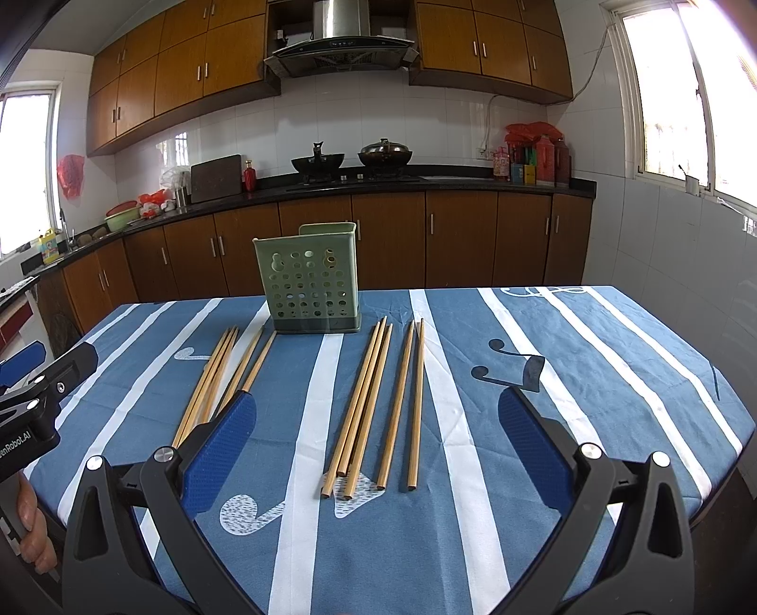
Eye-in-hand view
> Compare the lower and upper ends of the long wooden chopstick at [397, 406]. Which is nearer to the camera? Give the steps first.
Ends: upper [412, 320]; lower [380, 489]
Axis, lower to upper (right, down, forward): (0.18, -0.46, 0.87)
Result: the lower end
